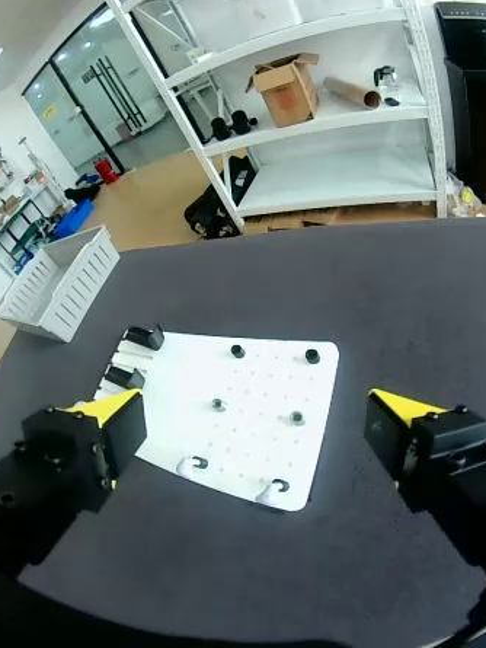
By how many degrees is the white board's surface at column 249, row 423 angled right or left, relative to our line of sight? 24 degrees left.
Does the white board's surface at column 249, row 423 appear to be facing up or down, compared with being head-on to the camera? Up.
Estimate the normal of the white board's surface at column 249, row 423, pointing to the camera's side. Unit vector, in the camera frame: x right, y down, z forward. x=-0.41, y=-0.54, z=-0.74
